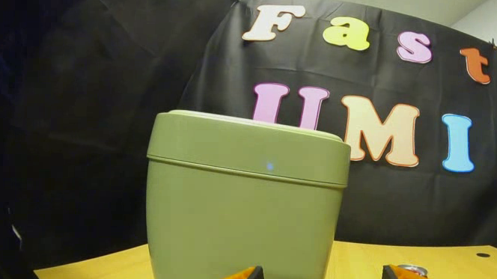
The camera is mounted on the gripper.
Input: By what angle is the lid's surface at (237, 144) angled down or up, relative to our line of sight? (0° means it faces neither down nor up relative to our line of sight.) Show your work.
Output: Normal (right, down, forward): (-0.06, -0.14, -0.99)
Result: Up by 7 degrees
